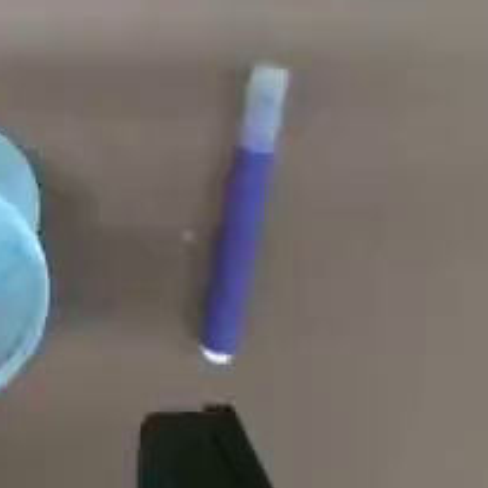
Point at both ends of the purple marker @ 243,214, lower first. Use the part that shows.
213,362 and 273,66

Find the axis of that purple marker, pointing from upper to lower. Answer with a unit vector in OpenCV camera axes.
(-0.20, 0.94, 0.26)

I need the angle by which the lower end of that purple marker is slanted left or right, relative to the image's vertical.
Left by 12°

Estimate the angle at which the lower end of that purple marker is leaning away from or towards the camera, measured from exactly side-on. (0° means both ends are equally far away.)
Away by 14°

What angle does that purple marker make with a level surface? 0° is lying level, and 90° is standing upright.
1°

